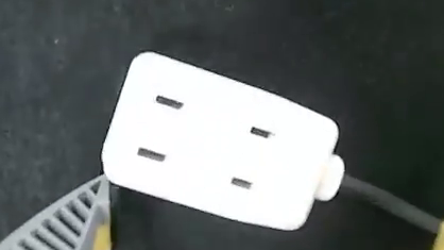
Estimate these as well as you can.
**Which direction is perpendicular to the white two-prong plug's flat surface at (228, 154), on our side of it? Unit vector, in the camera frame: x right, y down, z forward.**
x=0.21, y=0.17, z=-0.96

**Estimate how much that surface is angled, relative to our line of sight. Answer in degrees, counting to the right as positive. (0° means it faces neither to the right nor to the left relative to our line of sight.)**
13

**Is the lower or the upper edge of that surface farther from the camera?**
Lower

